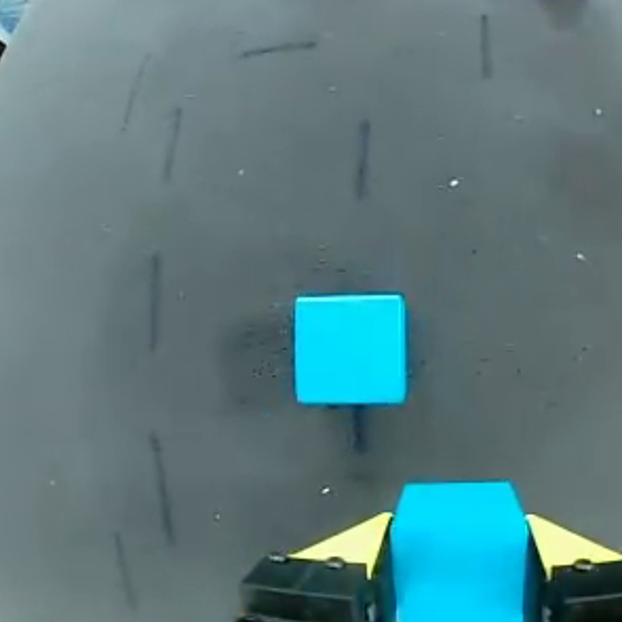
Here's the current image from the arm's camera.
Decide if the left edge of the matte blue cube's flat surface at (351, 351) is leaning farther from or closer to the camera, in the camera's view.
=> farther from the camera
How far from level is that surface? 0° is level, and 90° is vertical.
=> 0 degrees
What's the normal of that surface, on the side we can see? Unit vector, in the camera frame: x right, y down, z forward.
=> (-0.25, -0.10, -0.96)
